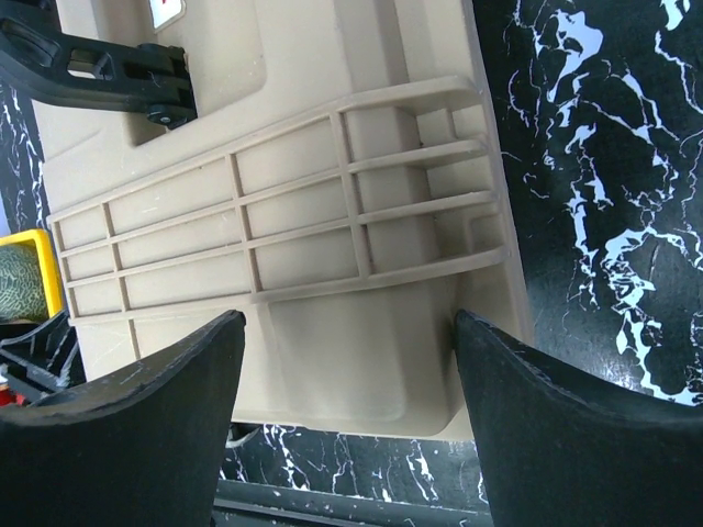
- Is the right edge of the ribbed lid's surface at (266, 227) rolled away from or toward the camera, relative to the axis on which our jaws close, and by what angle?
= toward by 28 deg
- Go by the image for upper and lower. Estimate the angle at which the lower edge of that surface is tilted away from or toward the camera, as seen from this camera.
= away by 7 deg
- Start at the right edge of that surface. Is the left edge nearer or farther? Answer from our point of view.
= farther
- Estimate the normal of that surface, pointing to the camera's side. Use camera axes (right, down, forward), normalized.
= x=-0.48, y=0.15, z=-0.86
